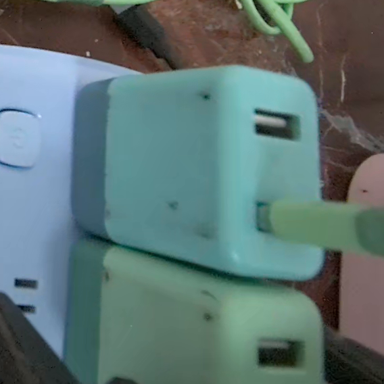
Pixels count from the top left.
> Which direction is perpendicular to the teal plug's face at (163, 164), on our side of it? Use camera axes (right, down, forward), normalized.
[-0.64, -0.04, -0.77]
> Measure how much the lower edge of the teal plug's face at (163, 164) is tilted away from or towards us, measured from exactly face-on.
5° towards
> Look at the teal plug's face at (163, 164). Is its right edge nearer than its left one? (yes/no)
Yes
